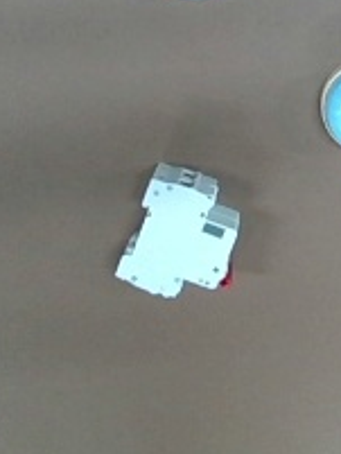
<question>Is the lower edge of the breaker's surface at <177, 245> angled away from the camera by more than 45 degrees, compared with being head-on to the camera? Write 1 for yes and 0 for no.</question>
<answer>0</answer>
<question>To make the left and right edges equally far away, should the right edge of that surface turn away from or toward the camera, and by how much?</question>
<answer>Turn it 8 degrees away from the camera.</answer>
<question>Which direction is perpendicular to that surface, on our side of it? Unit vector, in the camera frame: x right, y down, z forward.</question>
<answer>[-0.13, 0.32, -0.94]</answer>
